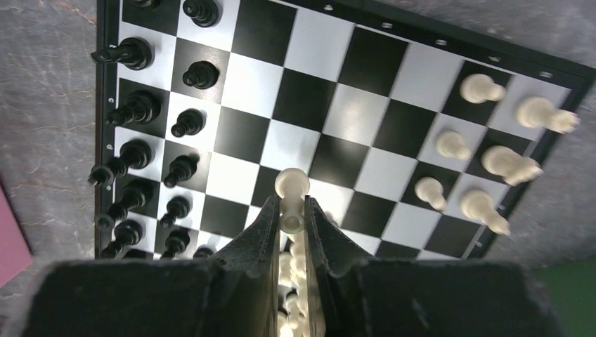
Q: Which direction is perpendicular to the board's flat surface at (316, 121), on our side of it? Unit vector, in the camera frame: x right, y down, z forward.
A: [-0.04, 0.38, -0.93]
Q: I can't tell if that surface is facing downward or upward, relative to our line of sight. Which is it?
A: Down
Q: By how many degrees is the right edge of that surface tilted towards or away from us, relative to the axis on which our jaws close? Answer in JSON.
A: {"direction": "towards", "degrees": 3}
